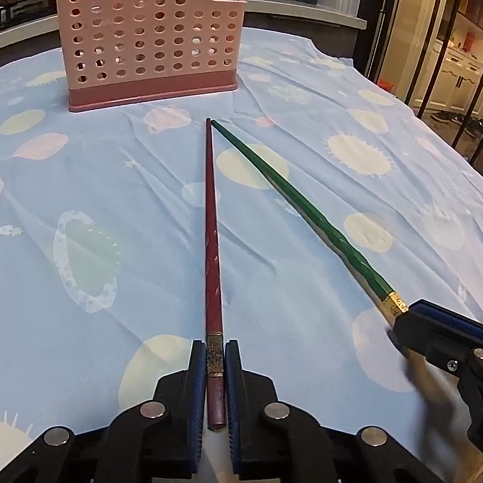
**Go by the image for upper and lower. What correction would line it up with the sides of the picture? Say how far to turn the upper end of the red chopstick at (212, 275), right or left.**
Turn it 2° right.

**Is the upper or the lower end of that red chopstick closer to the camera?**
The lower end.

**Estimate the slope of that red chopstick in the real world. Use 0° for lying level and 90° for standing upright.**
3°.

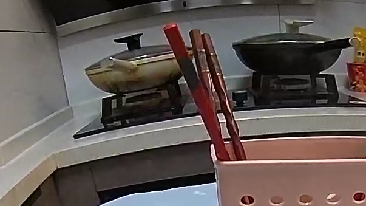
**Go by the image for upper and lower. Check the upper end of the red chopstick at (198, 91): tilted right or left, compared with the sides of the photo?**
Left.

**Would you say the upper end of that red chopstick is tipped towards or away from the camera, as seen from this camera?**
Towards the camera.

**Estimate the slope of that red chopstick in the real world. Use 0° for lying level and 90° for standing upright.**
66°.

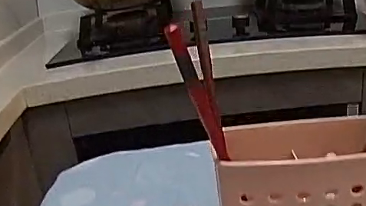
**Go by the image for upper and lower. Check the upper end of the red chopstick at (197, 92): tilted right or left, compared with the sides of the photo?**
Left.

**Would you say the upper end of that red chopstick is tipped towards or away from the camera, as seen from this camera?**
Towards the camera.

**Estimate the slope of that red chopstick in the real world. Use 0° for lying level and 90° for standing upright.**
68°.

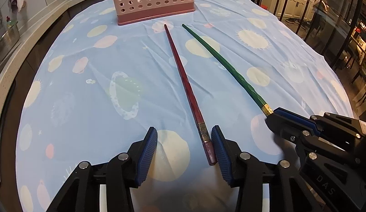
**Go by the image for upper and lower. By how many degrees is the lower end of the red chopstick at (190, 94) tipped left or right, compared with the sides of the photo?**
19° right.

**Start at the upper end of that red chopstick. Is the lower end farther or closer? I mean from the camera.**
Closer.

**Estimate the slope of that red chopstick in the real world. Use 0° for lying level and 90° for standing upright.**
1°.

